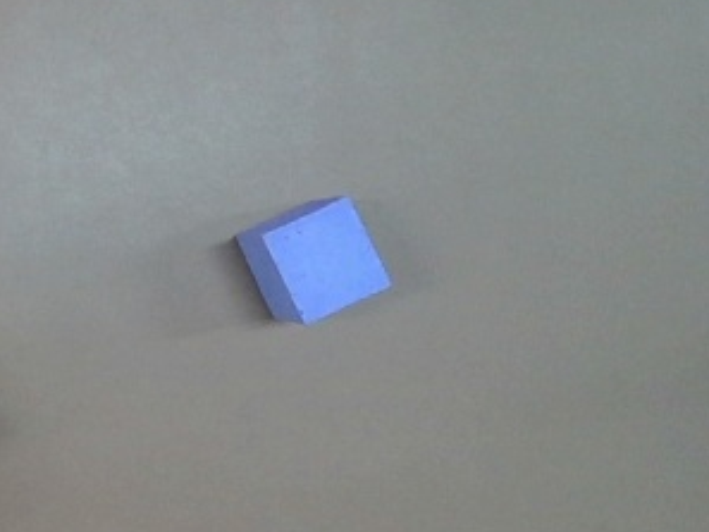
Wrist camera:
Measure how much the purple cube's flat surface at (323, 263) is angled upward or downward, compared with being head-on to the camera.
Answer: downward by 1 degree
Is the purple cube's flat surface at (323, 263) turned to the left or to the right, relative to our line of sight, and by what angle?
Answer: to the right by 20 degrees
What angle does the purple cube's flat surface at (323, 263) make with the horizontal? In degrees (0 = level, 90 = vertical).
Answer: 1 degree
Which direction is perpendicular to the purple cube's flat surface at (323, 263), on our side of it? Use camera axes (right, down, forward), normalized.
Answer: (0.37, 0.03, -0.93)
